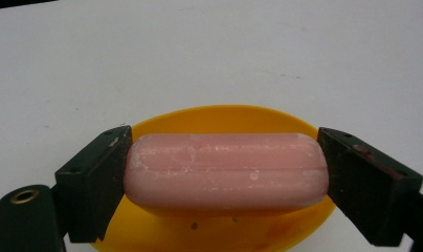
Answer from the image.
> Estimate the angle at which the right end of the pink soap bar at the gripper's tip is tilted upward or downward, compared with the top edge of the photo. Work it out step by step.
Ends: right [327, 174]; left [124, 174]
Result: 0 deg
